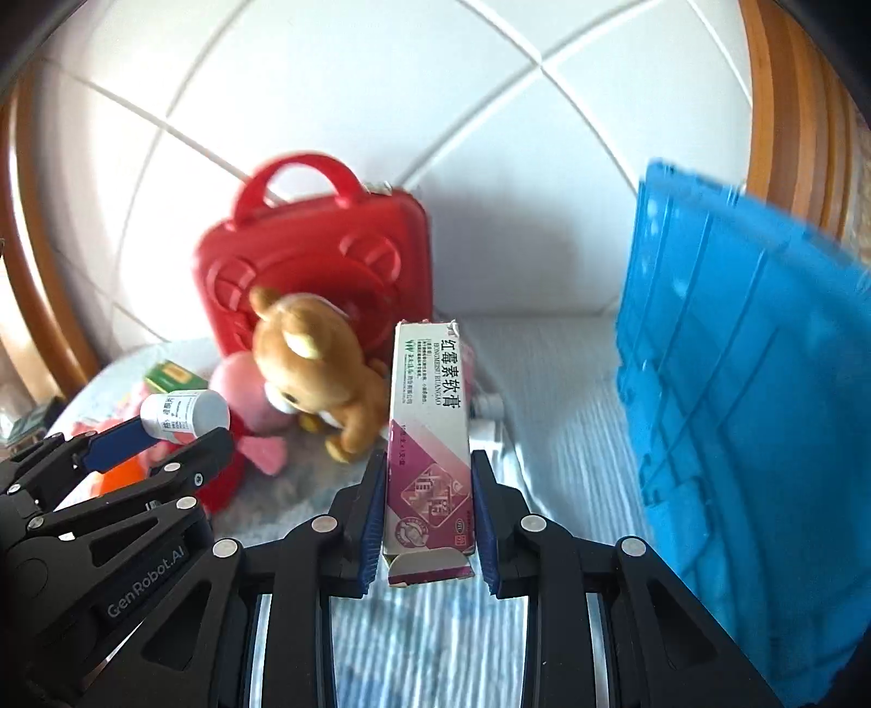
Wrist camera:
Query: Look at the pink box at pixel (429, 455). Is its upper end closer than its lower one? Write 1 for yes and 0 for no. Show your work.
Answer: Ends: upper (431, 322); lower (426, 586)
Axis, lower to upper (right, down, forward): [0.00, -0.77, 0.64]
Result: 0
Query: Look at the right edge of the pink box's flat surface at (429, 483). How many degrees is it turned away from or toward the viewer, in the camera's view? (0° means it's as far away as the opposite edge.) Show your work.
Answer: Normal (right, down, forward): [-0.08, -0.63, -0.78]
Result: 5° toward.
